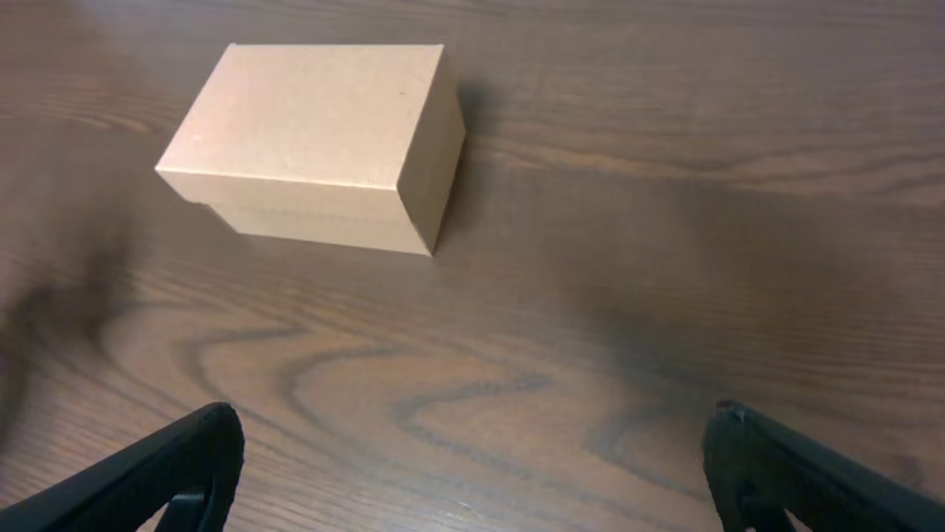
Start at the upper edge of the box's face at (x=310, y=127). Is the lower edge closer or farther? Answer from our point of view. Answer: closer
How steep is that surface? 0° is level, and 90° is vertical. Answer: 0 degrees
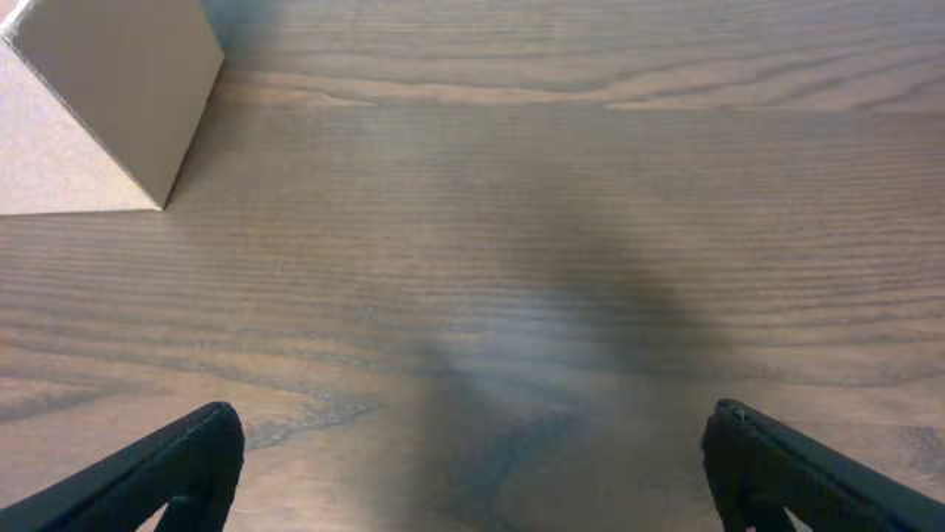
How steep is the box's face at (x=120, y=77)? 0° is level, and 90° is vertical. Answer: 88 degrees
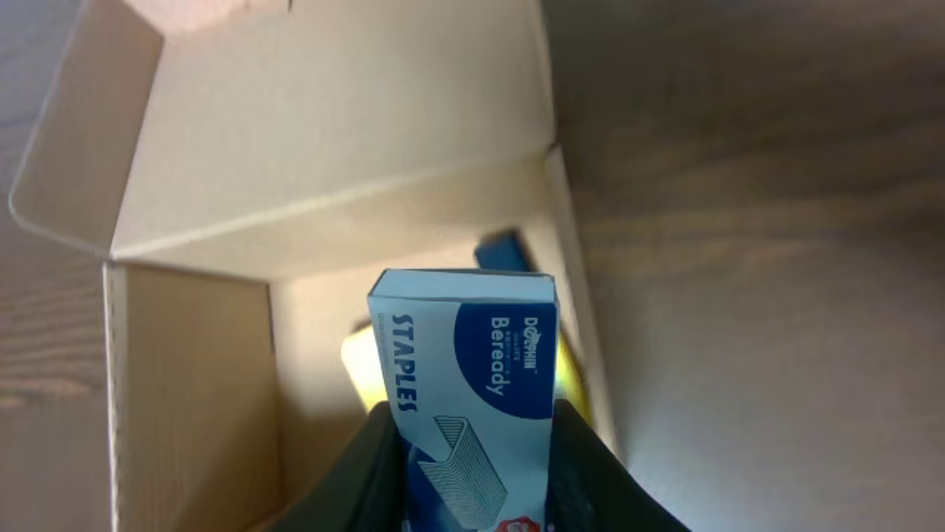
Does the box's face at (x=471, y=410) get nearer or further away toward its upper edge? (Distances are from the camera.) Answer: nearer
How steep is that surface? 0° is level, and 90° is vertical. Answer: 30 degrees
